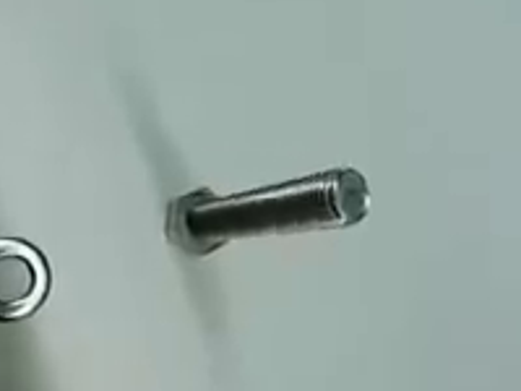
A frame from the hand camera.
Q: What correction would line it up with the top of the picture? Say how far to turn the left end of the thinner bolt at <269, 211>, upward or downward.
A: Turn it up by 10 deg.
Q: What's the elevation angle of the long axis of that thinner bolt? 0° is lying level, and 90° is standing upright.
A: 89 deg.
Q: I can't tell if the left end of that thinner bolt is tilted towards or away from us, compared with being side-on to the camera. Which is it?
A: Away.
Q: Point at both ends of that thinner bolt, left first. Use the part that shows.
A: <167, 228> and <369, 193>
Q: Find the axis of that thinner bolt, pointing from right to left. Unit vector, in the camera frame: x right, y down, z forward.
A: x=-0.56, y=0.12, z=0.82
